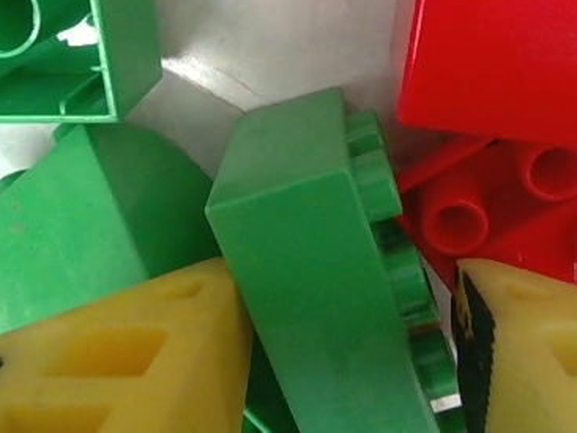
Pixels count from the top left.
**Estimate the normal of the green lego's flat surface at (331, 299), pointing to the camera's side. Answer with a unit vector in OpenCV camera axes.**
[-0.10, 0.50, -0.86]

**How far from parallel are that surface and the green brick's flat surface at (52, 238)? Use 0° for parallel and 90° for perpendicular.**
32°

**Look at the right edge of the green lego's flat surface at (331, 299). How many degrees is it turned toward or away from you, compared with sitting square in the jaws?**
0°

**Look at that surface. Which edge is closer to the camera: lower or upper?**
upper

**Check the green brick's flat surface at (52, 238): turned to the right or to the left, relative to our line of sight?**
left

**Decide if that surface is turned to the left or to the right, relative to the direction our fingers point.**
left

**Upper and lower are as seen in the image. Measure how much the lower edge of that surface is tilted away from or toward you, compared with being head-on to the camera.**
6° away

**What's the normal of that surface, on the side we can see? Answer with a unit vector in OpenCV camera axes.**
[-0.47, 0.08, -0.88]

